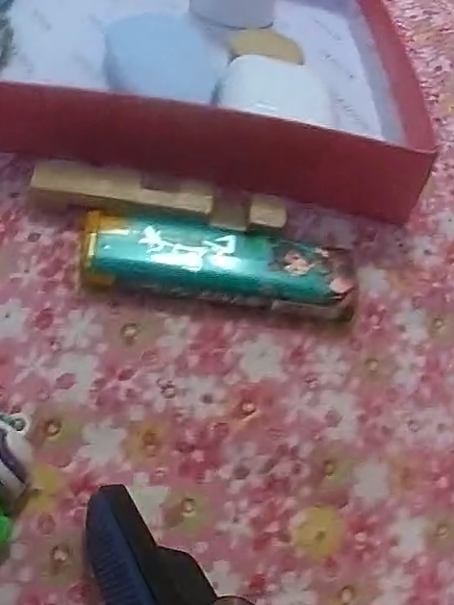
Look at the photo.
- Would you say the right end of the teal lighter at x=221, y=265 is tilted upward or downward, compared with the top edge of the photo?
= down
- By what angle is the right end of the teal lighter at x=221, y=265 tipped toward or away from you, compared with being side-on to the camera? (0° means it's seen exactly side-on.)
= 7 degrees away
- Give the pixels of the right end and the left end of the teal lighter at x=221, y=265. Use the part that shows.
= x=359, y=289 and x=81, y=246
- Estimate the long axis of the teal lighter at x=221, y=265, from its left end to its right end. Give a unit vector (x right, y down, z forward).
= (0.98, 0.14, 0.14)
